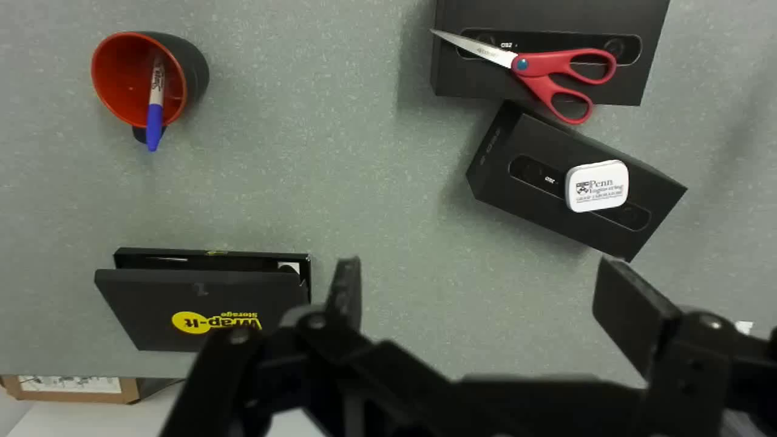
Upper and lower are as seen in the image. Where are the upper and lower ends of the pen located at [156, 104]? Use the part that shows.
[160, 55] and [152, 151]
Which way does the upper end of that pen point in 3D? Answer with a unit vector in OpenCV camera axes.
(-0.13, -0.91, 0.40)
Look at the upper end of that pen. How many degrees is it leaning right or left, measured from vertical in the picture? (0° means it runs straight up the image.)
5° right.
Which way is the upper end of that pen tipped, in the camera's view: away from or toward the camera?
Away.
